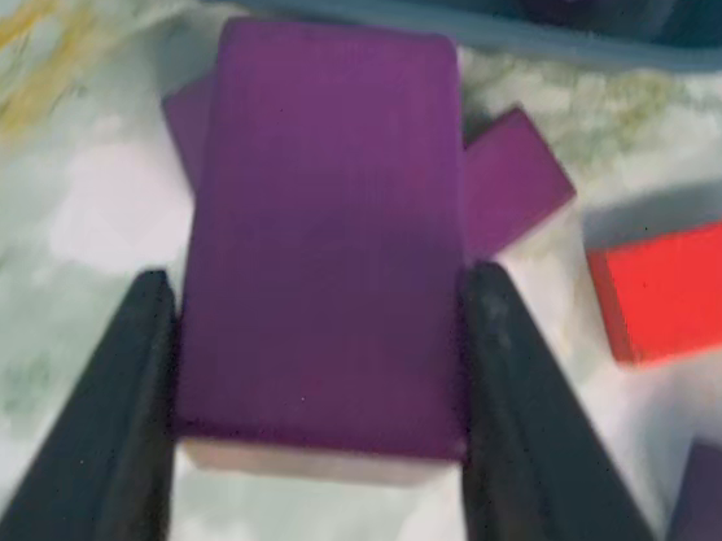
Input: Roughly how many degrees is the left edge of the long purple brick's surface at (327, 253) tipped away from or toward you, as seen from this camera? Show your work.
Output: Normal (right, down, forward): [0.06, -0.26, -0.96]
Result: toward by 2 degrees
